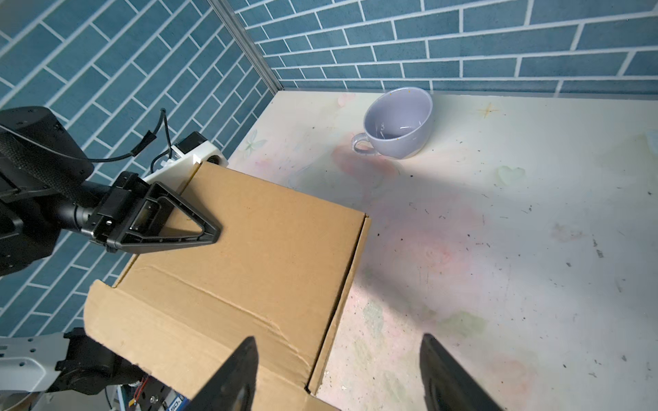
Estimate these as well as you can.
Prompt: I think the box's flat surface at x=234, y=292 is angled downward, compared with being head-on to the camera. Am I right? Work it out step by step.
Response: Normal (right, down, forward): x=-0.11, y=-0.44, z=-0.89
Result: no

